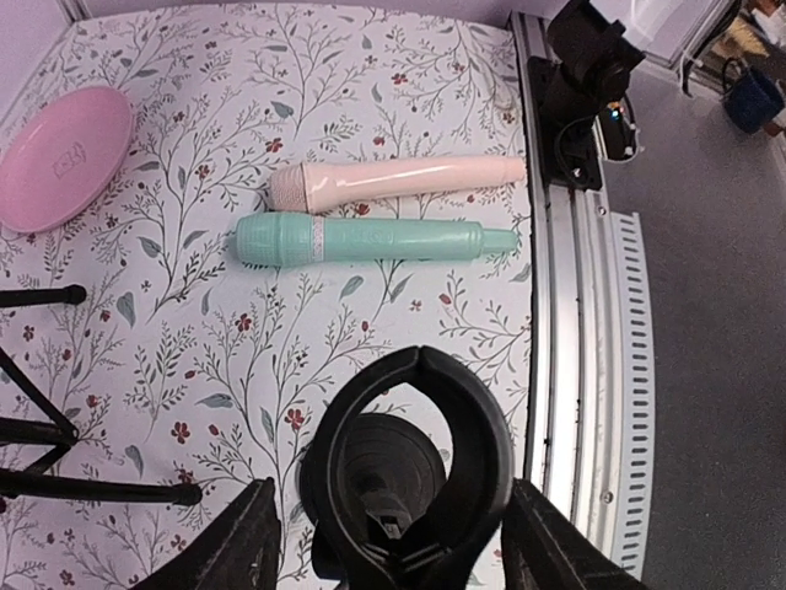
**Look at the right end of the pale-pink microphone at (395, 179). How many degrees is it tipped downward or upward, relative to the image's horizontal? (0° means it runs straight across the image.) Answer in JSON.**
{"direction": "up", "degrees": 6}

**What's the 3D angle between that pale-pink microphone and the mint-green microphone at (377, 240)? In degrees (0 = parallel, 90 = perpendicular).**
11 degrees.

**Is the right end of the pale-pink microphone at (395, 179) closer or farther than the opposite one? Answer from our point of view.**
Farther.

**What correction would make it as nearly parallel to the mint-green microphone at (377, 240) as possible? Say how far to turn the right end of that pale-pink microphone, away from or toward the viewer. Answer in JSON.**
{"turn": "toward", "degrees": 7}

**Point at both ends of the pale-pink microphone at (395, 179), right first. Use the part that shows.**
(525, 169) and (266, 195)

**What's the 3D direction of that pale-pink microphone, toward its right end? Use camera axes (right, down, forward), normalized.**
x=0.95, y=-0.18, z=0.26

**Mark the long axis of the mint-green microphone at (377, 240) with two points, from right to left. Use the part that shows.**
(517, 244) and (236, 239)

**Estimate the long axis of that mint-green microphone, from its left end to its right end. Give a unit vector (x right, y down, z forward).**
x=0.98, y=0.00, z=0.19

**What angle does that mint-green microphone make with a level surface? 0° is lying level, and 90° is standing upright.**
6 degrees.

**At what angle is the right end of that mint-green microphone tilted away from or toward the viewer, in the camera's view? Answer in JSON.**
{"direction": "away", "degrees": 10}

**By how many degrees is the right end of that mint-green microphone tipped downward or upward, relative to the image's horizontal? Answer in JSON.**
{"direction": "down", "degrees": 1}

